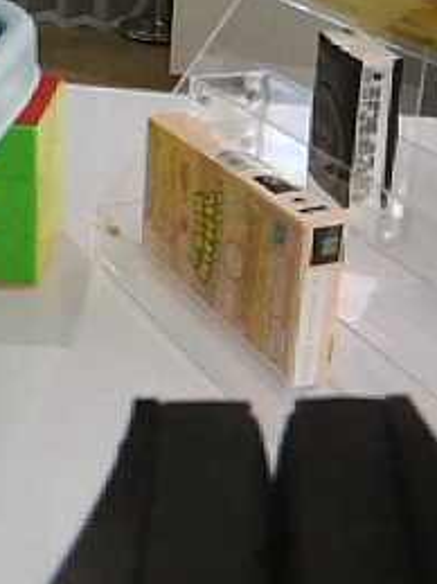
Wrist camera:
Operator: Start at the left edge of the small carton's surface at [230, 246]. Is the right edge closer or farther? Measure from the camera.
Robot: Closer
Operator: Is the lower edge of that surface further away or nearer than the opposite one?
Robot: Further away
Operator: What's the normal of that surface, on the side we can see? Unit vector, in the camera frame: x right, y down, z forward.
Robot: x=-0.87, y=0.16, z=-0.46
